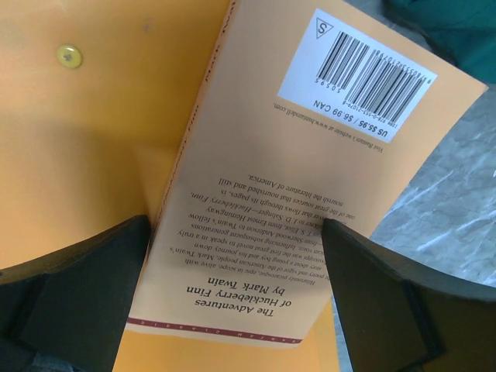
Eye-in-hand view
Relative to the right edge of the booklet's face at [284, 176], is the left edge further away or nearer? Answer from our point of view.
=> Nearer.
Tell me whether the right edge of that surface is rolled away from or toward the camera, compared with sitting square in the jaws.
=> Away.
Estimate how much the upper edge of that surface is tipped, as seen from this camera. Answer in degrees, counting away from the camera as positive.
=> -28
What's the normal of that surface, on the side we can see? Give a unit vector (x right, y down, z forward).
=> [0.18, 0.47, -0.86]
